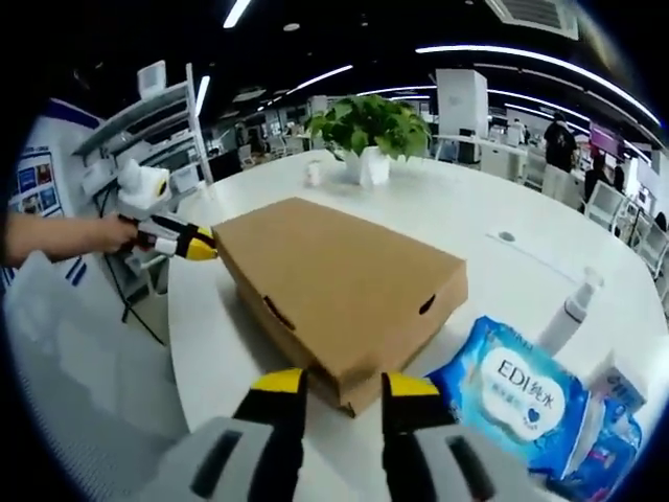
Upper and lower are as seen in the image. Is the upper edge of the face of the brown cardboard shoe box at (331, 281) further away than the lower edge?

Yes.

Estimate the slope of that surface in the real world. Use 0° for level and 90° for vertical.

1 deg.

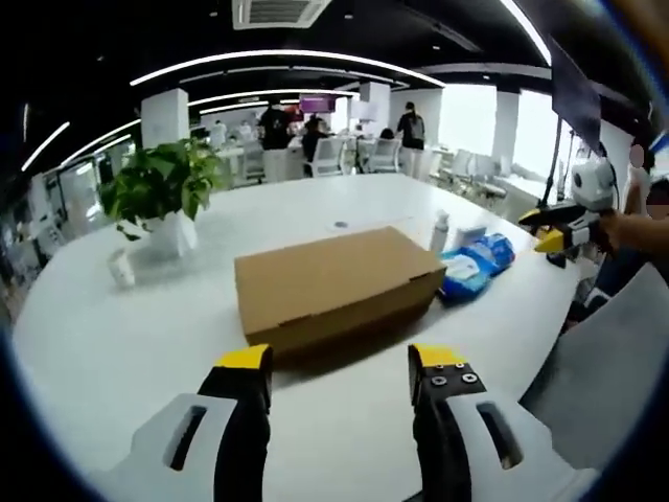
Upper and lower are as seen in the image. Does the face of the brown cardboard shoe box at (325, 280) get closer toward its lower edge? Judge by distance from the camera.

Yes.

